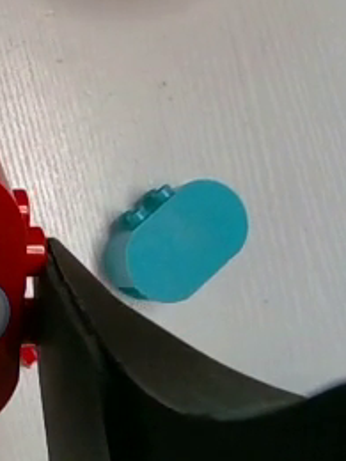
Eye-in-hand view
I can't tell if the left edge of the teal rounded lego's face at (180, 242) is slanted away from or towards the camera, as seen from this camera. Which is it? towards
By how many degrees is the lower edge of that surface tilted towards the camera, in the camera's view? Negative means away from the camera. 3
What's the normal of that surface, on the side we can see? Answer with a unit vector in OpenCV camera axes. (0.35, -0.06, -0.93)
